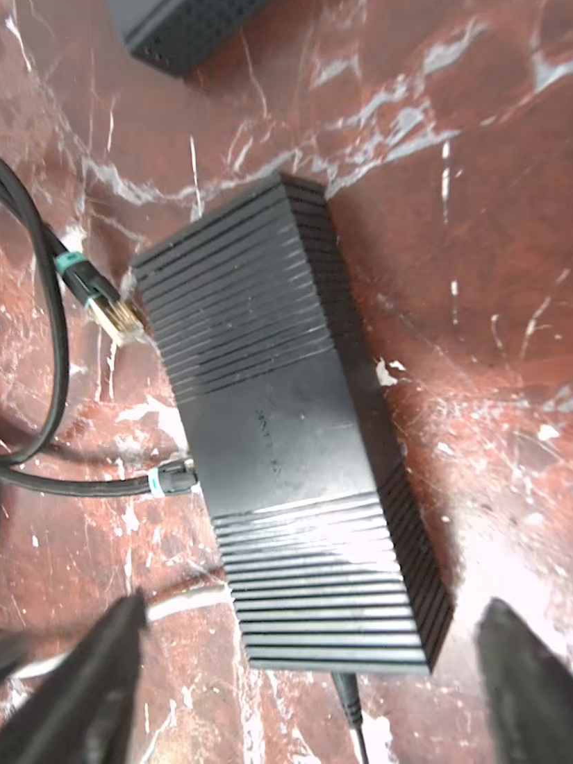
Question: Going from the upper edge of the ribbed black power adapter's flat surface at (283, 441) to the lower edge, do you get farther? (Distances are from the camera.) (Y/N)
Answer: Y

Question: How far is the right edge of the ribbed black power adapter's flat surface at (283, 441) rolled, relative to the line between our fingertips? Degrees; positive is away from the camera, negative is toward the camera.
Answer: -28

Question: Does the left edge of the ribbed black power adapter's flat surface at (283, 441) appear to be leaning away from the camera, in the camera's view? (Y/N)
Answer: Y

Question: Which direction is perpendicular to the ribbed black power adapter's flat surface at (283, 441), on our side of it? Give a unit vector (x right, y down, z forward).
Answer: [-0.50, 0.18, -0.85]

